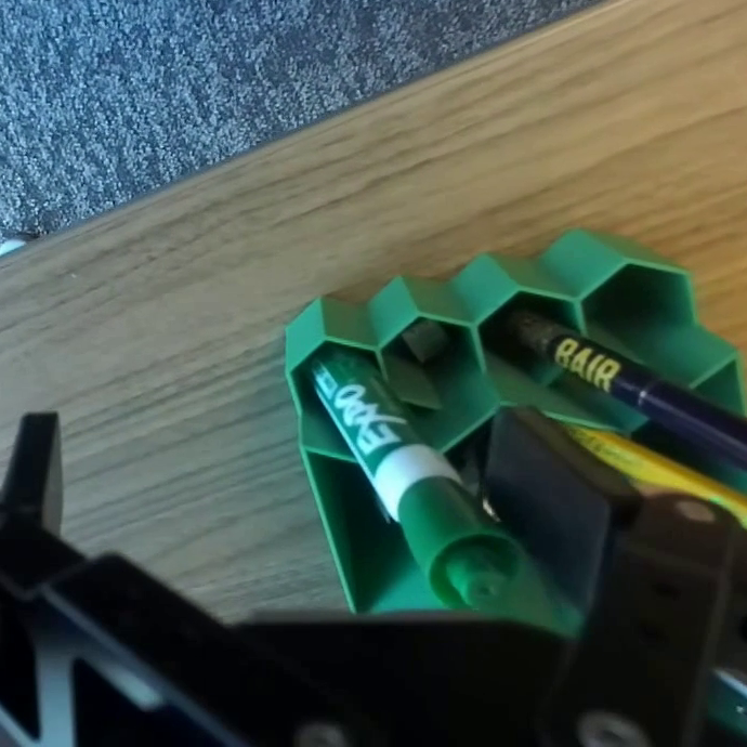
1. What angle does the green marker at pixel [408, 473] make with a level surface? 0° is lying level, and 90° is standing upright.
74 degrees
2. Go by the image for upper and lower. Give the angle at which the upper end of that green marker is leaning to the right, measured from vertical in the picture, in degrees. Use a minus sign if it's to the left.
-33
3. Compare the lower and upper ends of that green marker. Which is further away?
The upper end
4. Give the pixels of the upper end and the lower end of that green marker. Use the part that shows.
[328, 351] and [498, 609]
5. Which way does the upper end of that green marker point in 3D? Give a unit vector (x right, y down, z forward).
x=-0.31, y=-0.44, z=0.84
